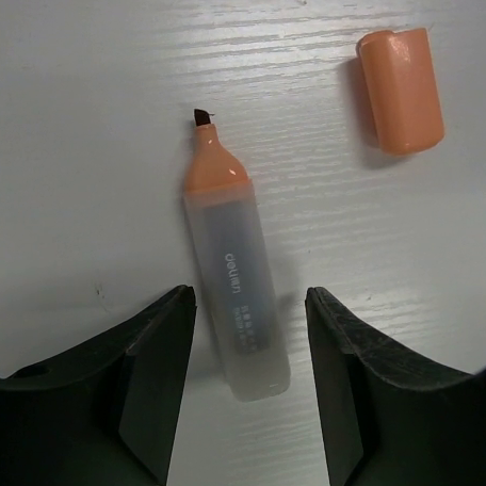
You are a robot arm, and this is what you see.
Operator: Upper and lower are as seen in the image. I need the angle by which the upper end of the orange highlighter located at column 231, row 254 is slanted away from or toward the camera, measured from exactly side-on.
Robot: 12° toward
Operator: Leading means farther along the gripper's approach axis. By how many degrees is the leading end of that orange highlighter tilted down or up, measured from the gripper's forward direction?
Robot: 50° up
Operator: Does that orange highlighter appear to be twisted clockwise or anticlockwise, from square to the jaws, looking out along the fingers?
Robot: anticlockwise
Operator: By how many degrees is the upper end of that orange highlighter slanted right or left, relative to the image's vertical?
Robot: 12° left
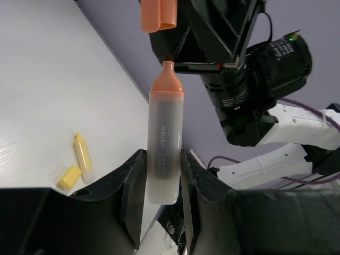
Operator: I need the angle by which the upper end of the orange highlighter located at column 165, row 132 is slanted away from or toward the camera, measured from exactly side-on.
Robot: 7° toward
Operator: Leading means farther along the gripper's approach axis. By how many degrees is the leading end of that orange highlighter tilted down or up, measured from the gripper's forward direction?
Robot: 45° up
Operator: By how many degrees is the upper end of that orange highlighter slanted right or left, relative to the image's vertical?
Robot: 2° right
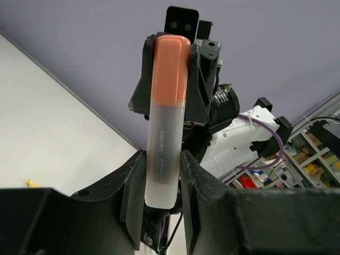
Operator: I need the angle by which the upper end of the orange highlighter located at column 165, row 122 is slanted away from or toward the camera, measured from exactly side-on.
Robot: 11° toward
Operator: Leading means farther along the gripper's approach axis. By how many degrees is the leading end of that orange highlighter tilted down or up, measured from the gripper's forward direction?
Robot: 51° up
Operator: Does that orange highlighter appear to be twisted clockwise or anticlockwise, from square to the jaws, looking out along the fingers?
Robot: clockwise
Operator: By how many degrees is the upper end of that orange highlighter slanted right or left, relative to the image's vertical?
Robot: 6° right
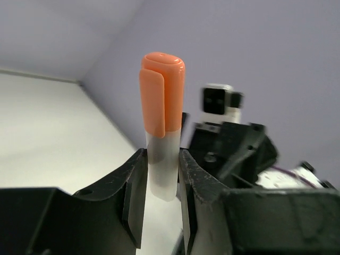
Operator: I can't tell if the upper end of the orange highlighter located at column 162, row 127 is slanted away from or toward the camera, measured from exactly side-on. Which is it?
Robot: toward
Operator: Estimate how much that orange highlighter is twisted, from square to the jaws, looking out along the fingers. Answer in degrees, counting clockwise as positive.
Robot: 2
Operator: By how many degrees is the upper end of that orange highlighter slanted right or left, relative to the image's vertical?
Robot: 0°
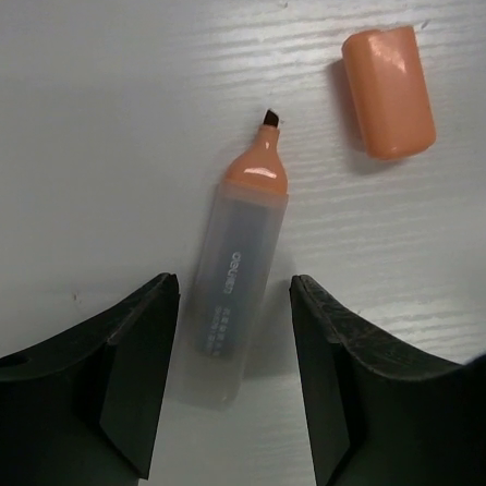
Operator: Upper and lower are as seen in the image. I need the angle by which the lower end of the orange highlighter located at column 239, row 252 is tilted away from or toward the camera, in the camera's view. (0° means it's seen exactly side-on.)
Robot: 12° away
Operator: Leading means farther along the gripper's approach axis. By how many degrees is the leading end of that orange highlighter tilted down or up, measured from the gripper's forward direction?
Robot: 48° up
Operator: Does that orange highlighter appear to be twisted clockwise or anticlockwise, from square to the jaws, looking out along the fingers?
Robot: clockwise
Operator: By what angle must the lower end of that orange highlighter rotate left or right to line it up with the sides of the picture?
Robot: turn it 12° right
